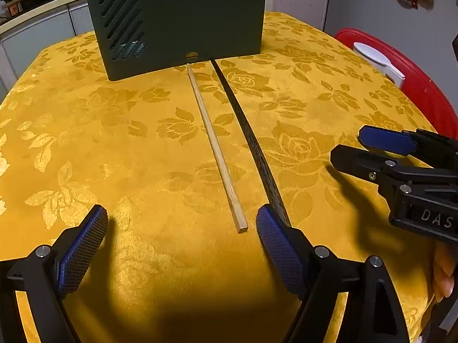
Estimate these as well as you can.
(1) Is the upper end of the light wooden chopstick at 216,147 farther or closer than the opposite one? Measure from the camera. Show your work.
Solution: Ends: upper 186,64; lower 242,232
Axis, lower to upper (right, down, forward): (-0.27, -0.78, 0.56)
Result: Farther.
